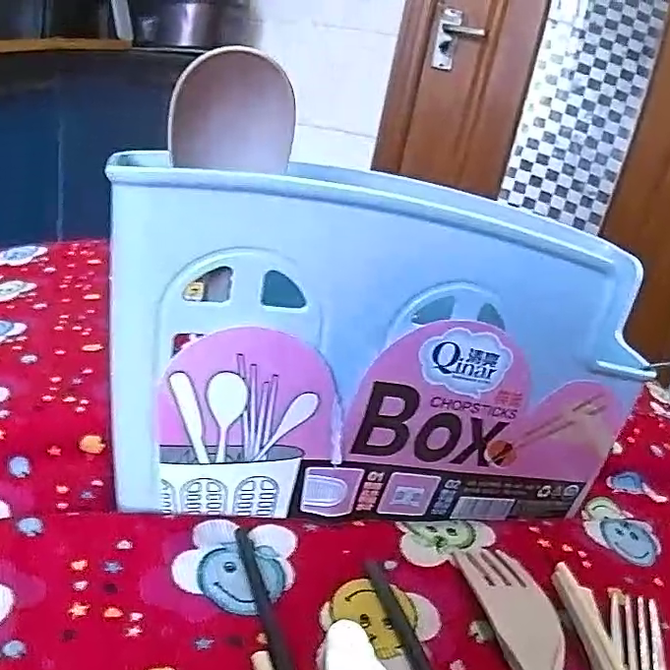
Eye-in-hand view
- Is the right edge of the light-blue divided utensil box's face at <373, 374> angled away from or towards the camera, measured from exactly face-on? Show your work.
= Normal (right, down, forward): x=0.25, y=0.39, z=-0.89
Result: Away from the camera.
